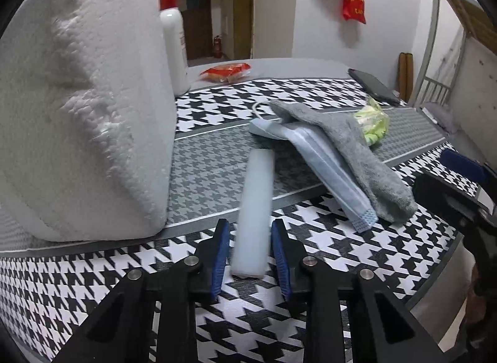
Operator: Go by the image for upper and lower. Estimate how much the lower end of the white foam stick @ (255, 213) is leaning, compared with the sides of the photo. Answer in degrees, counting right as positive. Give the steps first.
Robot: Ends: lower (249, 277); upper (261, 149)
Result: -5
